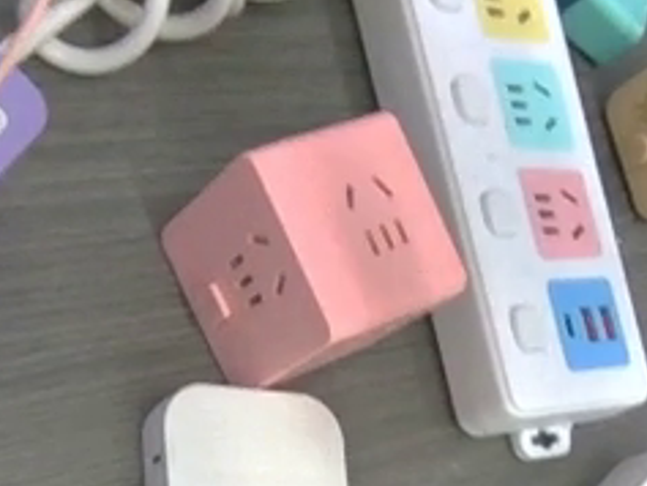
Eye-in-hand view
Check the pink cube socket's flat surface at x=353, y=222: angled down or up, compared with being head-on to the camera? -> up
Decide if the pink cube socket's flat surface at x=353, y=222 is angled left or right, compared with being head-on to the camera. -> right
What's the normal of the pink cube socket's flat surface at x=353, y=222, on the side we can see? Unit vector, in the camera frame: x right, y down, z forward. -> x=0.54, y=-0.38, z=-0.75
